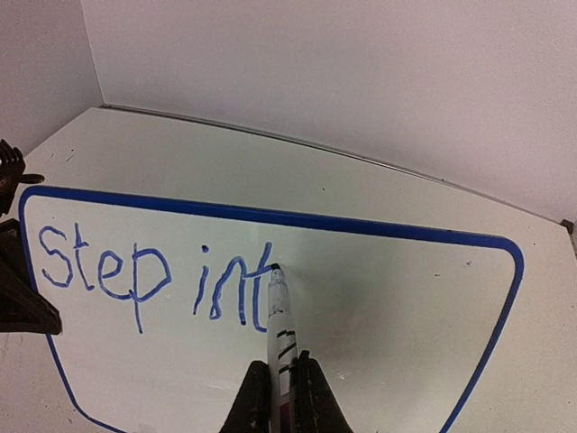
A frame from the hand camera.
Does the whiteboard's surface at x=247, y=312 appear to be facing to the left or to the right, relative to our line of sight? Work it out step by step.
Normal (right, down, forward): (-0.09, 0.24, -0.97)
Result: To the left.
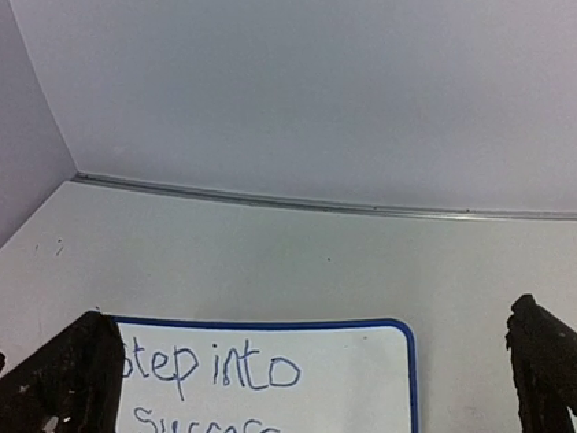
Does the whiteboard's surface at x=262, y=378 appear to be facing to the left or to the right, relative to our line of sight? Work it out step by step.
Normal (right, down, forward): (-0.20, 0.19, -0.96)
Result: To the left.
